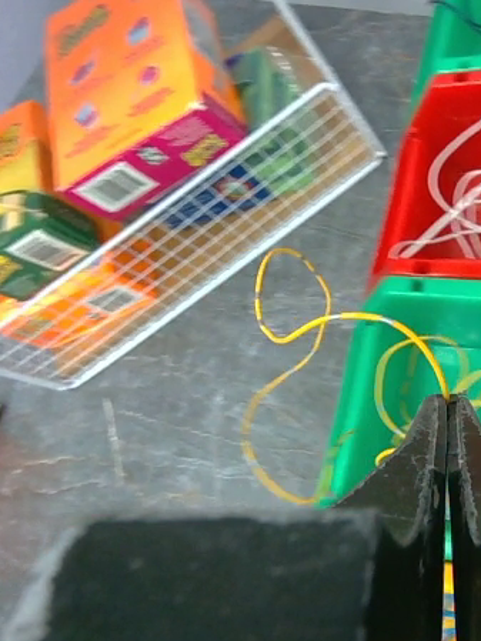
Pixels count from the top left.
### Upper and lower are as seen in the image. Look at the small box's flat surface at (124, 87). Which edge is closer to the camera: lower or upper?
the lower edge

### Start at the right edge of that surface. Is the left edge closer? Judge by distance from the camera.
no

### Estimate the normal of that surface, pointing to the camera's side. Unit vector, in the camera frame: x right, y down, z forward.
(-0.61, -0.30, -0.73)

